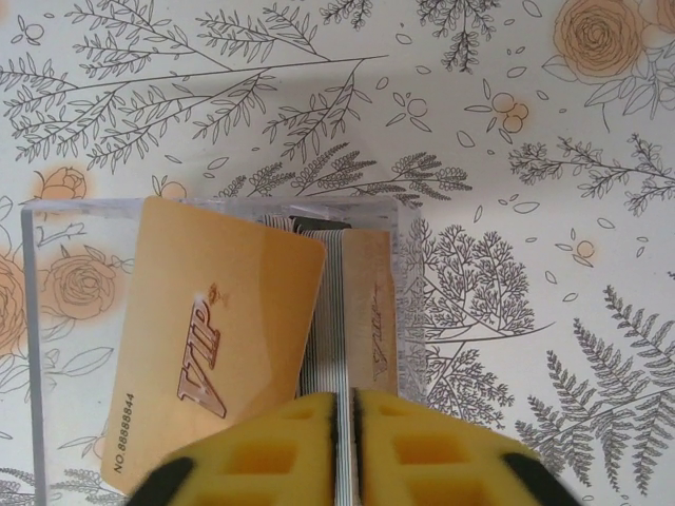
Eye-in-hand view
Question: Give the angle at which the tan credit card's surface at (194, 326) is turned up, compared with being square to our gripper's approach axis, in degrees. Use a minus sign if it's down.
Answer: 27

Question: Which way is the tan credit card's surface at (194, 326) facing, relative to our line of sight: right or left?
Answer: left

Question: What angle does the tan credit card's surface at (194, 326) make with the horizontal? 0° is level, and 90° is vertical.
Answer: 17 degrees

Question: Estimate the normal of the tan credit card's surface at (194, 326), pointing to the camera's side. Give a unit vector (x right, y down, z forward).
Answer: (-0.25, -0.02, -0.97)

